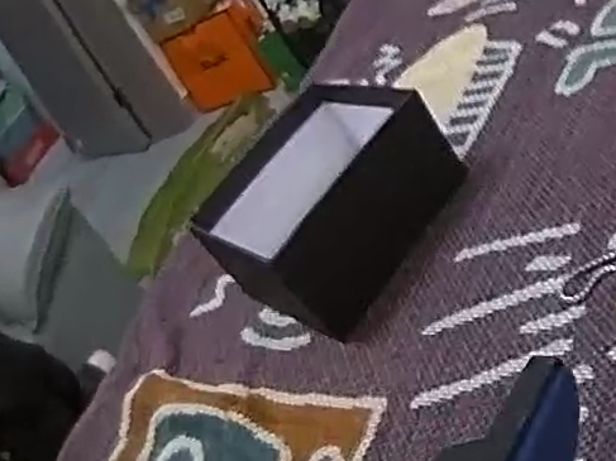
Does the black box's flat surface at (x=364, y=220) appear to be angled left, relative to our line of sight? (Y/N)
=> N
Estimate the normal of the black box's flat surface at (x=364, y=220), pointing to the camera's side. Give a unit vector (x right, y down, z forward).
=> [0.52, 0.17, -0.84]
